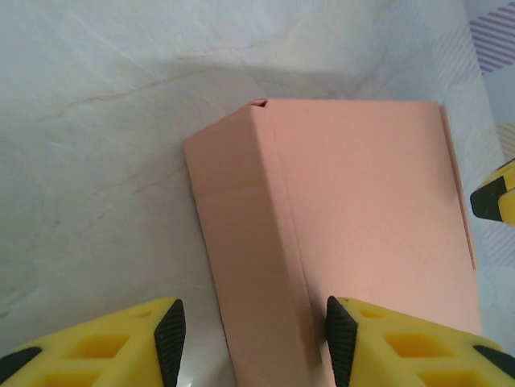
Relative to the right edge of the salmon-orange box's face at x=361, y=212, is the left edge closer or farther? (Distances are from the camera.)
closer
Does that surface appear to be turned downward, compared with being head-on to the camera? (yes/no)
no
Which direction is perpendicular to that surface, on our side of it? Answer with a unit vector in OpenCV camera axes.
(0.65, -0.13, -0.75)
